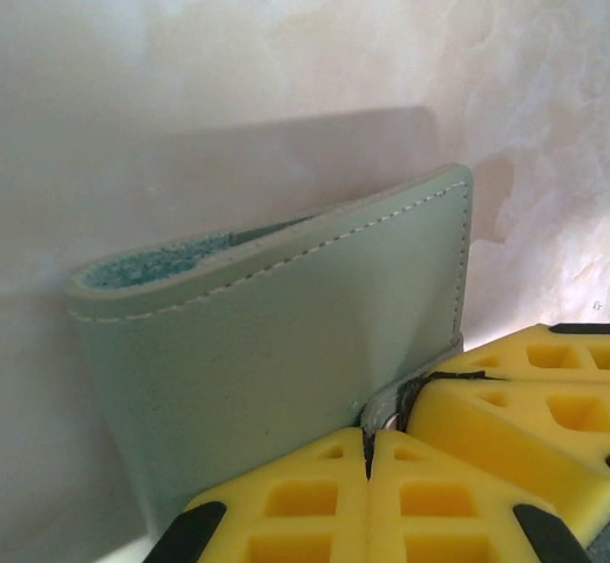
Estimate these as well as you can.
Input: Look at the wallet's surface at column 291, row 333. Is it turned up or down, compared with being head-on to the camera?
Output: Down
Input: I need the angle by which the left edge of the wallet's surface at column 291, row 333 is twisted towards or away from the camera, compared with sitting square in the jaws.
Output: 44 degrees towards
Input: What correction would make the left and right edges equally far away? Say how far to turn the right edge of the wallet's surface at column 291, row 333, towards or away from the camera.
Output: Turn it 39 degrees towards the camera
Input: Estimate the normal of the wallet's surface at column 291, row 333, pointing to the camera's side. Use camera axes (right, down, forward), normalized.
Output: x=0.60, y=0.30, z=-0.75
